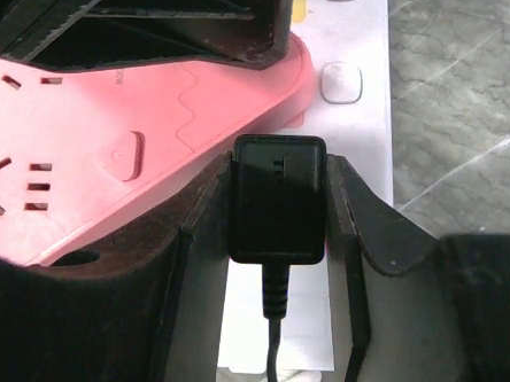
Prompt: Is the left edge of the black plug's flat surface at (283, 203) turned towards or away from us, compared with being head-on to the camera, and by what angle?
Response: Away by 1 deg

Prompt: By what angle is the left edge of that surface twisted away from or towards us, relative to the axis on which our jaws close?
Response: Towards by 1 deg

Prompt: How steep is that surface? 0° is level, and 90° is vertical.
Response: 5 deg

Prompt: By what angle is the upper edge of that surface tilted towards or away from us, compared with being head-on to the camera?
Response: Away by 1 deg

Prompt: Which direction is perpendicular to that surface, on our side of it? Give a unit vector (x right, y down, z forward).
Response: (-0.08, -0.05, -1.00)

